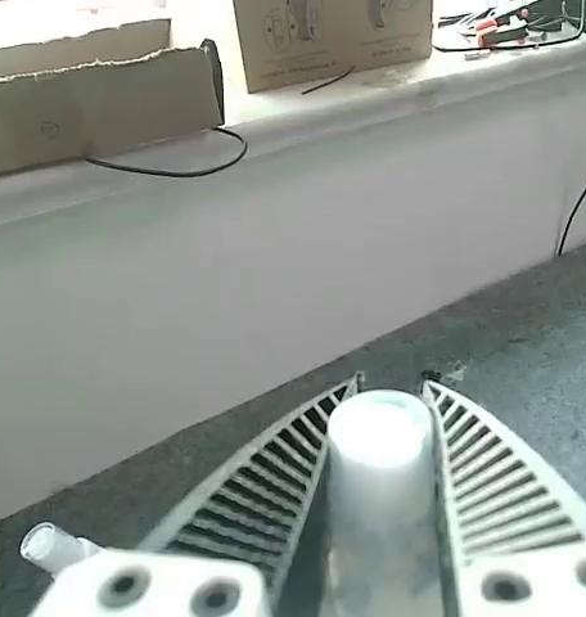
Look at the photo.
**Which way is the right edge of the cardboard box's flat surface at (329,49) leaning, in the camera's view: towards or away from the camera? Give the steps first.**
Normal (right, down, forward): [0.44, 0.46, -0.77]
Result: away

